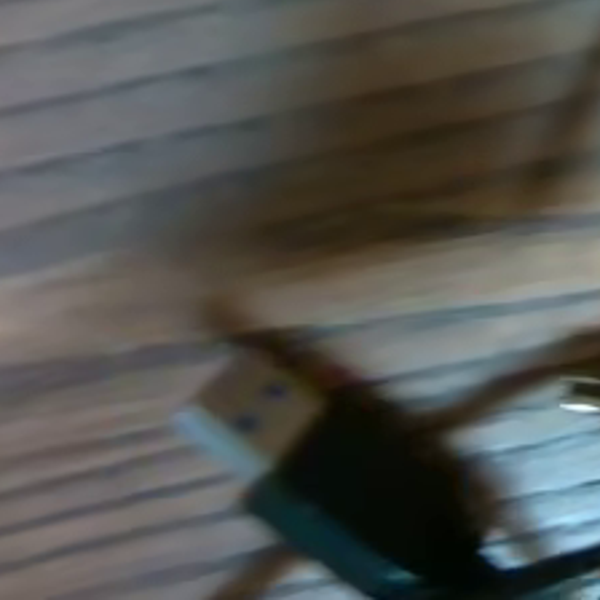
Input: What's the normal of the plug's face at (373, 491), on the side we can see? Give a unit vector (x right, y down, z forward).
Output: x=0.59, y=-0.49, z=-0.64
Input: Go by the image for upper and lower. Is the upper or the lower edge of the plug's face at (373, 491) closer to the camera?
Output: lower
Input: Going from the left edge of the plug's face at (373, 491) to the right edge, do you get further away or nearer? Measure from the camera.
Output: further away
